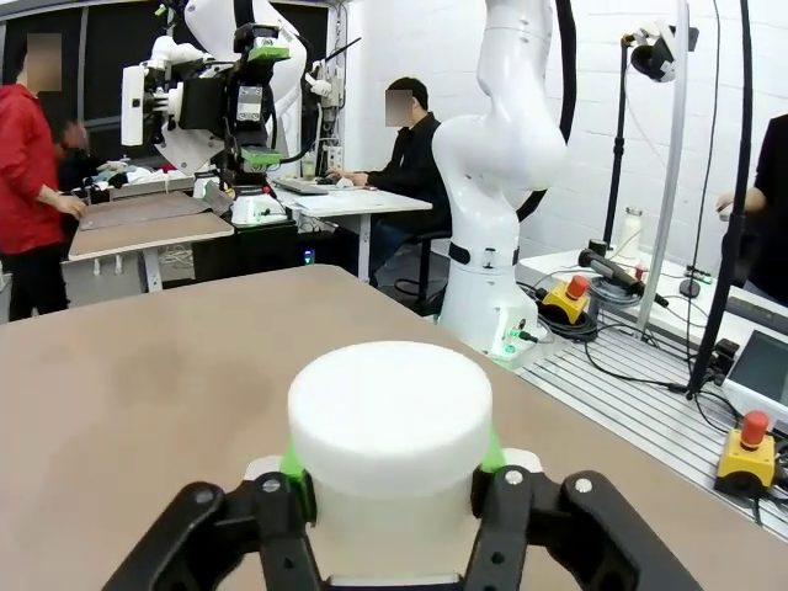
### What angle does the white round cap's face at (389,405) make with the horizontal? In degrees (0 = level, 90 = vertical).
4°.

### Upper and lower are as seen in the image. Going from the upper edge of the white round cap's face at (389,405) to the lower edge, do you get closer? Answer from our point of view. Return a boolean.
True

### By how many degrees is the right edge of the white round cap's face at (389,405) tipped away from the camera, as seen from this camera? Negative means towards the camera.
-2

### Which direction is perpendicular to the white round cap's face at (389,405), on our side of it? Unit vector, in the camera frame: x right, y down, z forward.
x=-0.02, y=-0.91, z=-0.40

